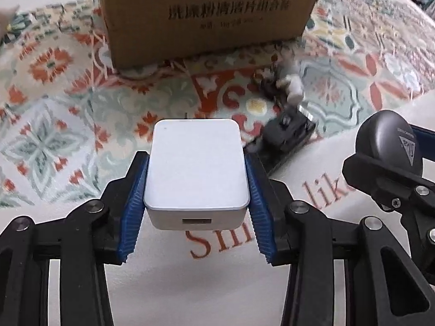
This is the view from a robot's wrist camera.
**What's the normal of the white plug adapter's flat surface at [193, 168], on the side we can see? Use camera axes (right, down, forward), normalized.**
(0.05, -0.52, -0.85)

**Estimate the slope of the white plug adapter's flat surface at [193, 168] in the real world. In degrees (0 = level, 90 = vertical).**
8°.

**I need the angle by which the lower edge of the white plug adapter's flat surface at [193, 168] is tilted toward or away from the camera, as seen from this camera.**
30° toward.

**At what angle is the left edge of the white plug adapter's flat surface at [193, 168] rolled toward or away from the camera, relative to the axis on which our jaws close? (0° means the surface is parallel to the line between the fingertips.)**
2° away.

